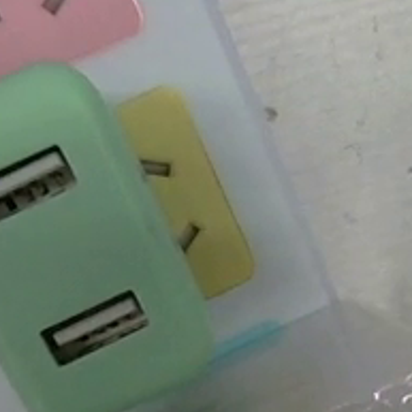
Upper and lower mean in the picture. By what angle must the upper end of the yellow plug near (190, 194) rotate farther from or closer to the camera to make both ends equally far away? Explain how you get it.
Ends: upper (144, 93); lower (234, 288)
Axis, lower to upper (right, down, forward): x=-0.41, y=-0.91, z=-0.06
Result: turn it 3 degrees farther from the camera
